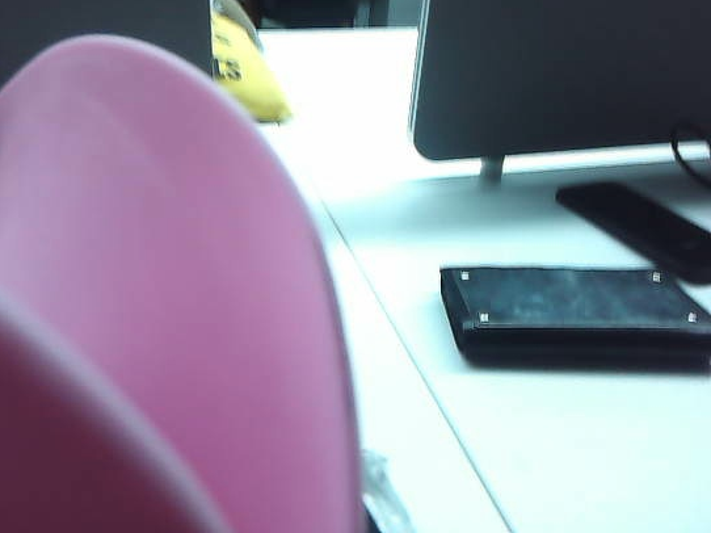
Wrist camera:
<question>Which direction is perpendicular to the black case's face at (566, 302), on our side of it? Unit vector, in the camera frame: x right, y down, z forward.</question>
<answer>x=0.07, y=-0.83, z=-0.55</answer>
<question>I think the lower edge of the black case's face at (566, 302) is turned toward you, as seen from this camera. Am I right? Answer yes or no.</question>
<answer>Yes.</answer>
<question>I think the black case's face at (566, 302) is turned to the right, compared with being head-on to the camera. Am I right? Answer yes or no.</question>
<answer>Yes.</answer>
